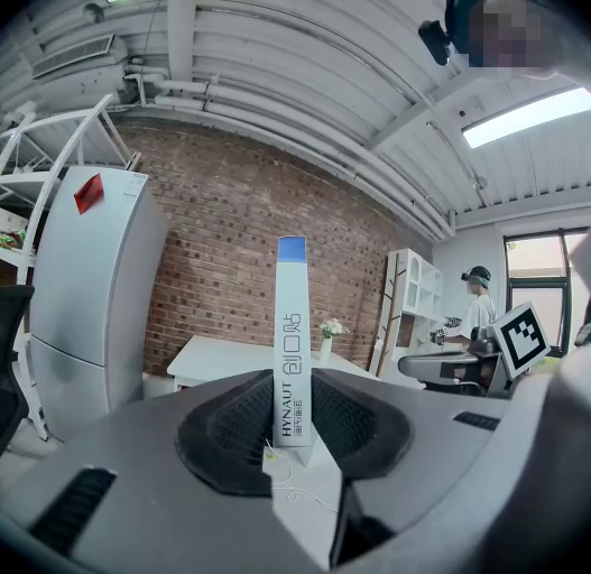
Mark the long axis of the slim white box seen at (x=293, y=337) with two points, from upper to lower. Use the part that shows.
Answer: (x=292, y=237) and (x=294, y=446)
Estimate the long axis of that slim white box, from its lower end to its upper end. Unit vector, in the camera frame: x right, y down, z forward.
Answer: x=-0.02, y=-0.92, z=0.40
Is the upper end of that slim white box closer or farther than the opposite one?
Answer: farther
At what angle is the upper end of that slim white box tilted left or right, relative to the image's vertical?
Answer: 1 degree left
